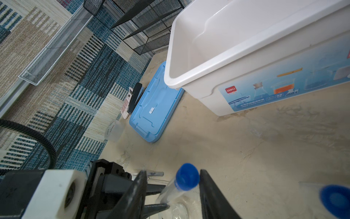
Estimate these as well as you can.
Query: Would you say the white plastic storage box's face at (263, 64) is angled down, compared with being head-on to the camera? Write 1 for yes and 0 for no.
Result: 1
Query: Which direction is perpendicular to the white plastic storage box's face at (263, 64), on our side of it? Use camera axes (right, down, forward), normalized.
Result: (-0.01, 0.89, -0.45)
